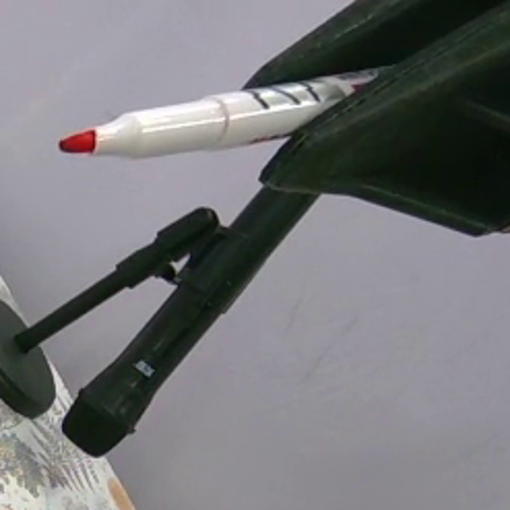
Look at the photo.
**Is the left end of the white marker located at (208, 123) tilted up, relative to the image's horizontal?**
no

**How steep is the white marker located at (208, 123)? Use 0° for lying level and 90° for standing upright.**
37°

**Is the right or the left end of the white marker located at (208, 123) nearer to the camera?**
the left end

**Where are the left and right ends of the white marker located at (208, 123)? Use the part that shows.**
(61, 152) and (376, 89)

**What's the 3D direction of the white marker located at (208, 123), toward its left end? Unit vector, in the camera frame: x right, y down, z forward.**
(-0.65, 0.16, -0.74)

